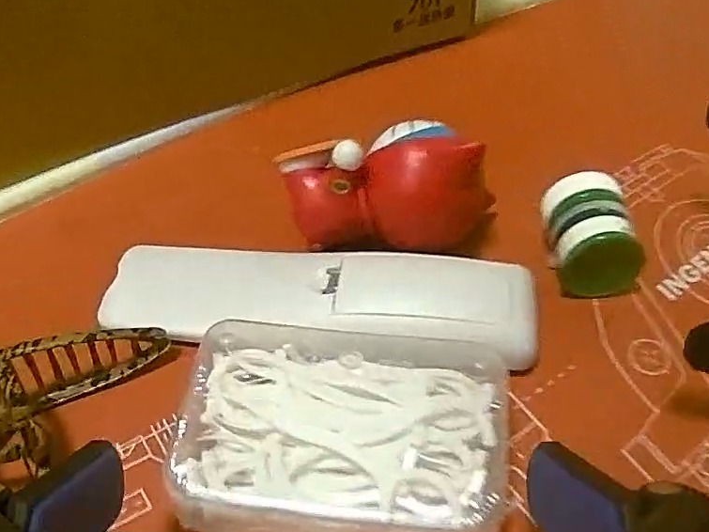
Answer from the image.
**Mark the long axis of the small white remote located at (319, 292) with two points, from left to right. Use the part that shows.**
(99, 282) and (539, 301)

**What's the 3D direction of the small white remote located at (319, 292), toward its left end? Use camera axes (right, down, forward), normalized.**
(-0.99, -0.04, 0.15)

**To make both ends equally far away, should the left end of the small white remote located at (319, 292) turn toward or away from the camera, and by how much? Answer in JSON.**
{"turn": "toward", "degrees": 13}

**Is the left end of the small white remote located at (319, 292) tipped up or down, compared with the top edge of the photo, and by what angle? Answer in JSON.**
{"direction": "up", "degrees": 2}

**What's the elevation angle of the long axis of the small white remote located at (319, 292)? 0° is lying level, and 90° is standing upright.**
4 degrees

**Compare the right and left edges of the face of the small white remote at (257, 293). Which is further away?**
The left edge

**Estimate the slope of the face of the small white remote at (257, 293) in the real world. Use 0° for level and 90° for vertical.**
6 degrees

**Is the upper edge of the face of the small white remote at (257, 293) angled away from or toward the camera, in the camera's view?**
Away

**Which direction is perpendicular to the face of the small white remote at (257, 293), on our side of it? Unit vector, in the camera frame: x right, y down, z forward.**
(-0.11, -0.64, -0.76)

